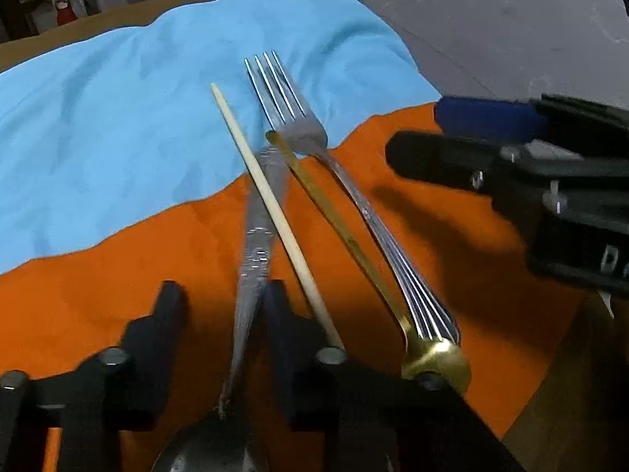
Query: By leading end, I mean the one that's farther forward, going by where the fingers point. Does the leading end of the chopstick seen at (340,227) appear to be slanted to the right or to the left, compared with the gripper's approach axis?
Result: to the left
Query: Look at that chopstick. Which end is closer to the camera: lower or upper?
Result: the lower end
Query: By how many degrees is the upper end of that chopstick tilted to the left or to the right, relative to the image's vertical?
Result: 35 degrees to the left
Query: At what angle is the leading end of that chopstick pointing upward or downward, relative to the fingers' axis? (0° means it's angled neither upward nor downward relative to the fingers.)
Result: 37 degrees upward
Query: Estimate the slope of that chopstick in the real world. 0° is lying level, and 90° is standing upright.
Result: 1 degree
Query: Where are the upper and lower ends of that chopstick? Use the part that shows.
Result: (268,131) and (406,327)
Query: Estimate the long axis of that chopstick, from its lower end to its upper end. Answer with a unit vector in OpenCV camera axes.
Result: x=-0.52, y=-0.77, z=0.36
